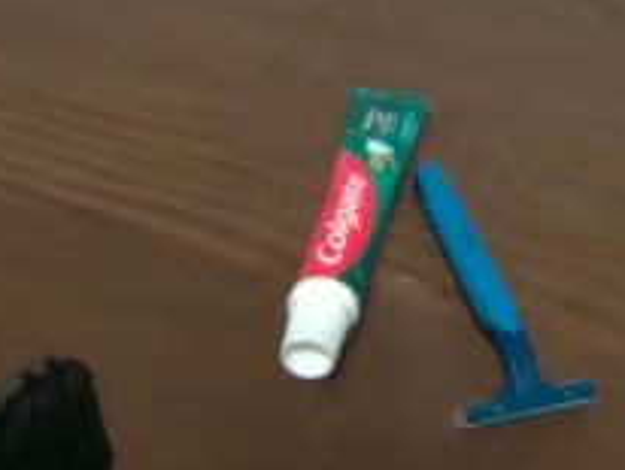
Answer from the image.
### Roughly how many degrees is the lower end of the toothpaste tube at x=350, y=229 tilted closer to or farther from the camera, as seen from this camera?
closer to the camera by 49°

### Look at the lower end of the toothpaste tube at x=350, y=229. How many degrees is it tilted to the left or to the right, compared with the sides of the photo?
to the left by 19°

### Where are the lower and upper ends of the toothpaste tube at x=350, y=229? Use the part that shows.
x=299, y=377 and x=398, y=90

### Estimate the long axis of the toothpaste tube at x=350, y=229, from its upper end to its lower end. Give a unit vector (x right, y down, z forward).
x=-0.24, y=0.64, z=-0.73

